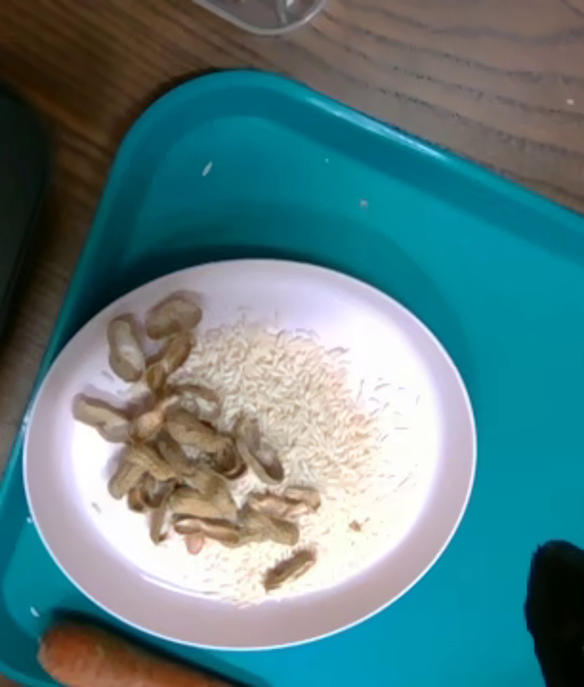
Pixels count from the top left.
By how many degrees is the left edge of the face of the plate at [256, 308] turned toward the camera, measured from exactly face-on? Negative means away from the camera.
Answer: 5
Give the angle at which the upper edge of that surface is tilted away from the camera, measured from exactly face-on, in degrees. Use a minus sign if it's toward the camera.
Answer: -17
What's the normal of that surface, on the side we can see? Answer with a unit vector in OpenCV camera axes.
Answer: (0.14, 0.35, -0.93)
